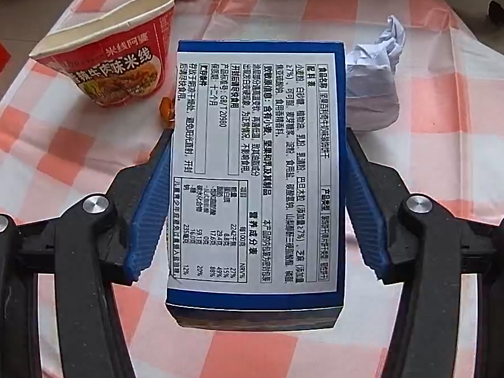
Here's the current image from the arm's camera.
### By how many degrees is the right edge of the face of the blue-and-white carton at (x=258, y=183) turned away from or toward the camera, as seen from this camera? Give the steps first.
Normal (right, down, forward): x=-0.06, y=0.04, z=-1.00
Result: 2 deg toward

